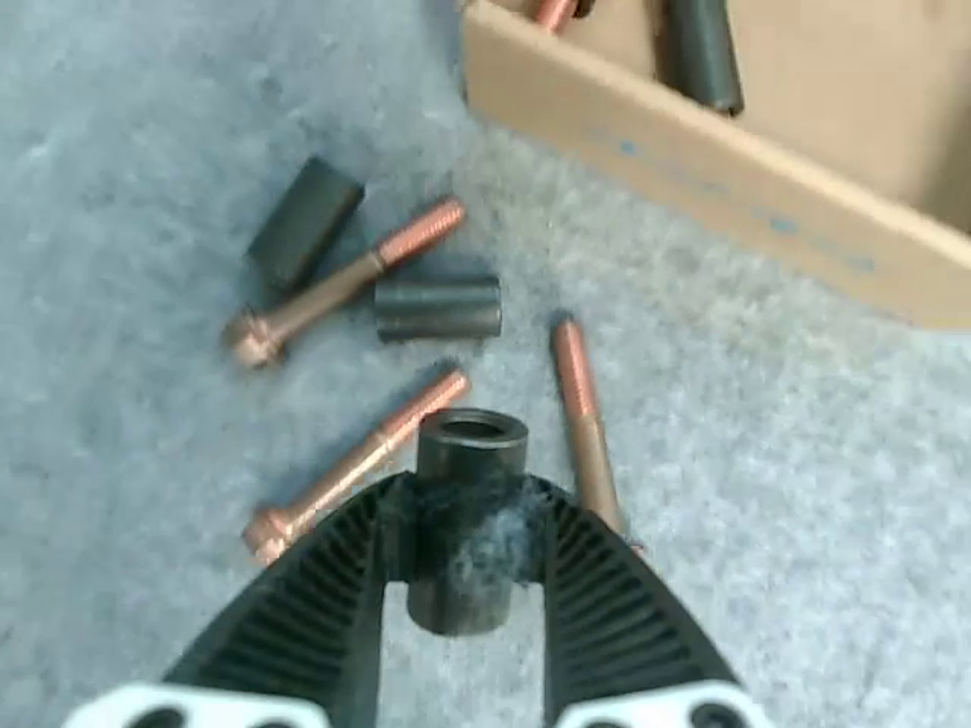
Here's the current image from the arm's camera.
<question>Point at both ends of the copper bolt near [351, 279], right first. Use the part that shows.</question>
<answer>[463, 207] and [234, 354]</answer>
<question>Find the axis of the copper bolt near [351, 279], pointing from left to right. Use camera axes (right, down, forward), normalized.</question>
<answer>[0.81, -0.56, 0.13]</answer>
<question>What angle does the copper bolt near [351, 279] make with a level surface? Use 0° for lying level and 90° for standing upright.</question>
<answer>7 degrees</answer>
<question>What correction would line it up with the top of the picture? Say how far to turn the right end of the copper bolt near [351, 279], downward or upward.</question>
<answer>Turn it downward by 33 degrees</answer>
